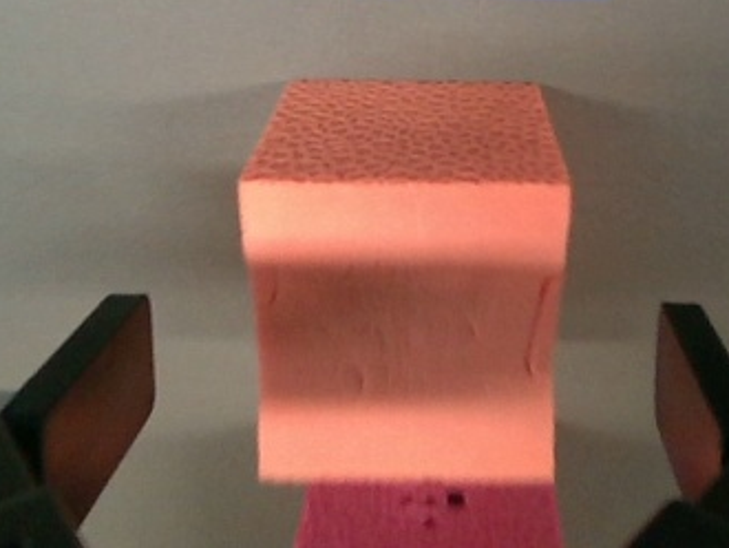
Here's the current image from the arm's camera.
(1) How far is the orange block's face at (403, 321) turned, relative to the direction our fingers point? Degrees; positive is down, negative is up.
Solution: 9
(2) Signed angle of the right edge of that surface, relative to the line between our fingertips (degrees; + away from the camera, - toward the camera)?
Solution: 1
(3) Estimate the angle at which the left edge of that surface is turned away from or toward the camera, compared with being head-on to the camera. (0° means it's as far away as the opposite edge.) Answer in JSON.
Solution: {"direction": "away", "degrees": 2}
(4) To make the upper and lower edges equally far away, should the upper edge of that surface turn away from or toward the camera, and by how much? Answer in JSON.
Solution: {"turn": "away", "degrees": 33}
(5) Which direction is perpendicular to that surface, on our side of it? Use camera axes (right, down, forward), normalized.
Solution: (-0.07, 0.51, -0.86)
